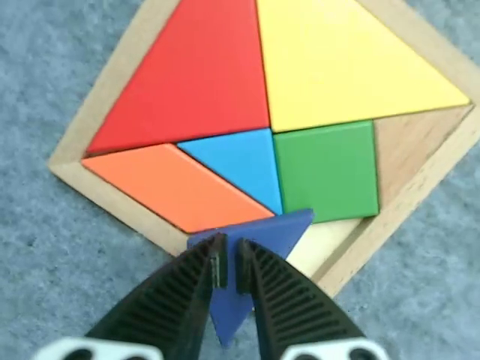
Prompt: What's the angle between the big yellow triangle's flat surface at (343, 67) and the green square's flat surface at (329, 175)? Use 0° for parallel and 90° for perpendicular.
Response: 2°

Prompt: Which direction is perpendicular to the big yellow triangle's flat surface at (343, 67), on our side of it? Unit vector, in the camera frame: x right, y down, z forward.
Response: (-0.03, 0.21, -0.98)

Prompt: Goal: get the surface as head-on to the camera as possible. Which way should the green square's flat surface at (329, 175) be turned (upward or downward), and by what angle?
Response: turn it up by 13°

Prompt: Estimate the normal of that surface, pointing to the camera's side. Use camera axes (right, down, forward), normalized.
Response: (-0.04, 0.23, -0.97)

